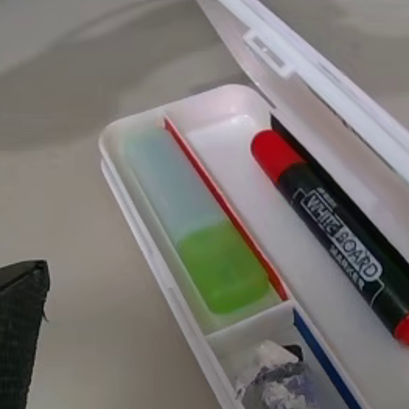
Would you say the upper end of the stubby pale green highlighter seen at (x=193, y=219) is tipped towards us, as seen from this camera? No
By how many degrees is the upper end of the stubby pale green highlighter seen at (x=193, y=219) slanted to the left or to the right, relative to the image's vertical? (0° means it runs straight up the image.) To the left by 31 degrees
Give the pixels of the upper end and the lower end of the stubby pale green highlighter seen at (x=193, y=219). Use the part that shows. (x=140, y=131) and (x=247, y=307)
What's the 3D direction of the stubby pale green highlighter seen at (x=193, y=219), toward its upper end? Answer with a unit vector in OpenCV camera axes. [-0.36, -0.54, 0.76]
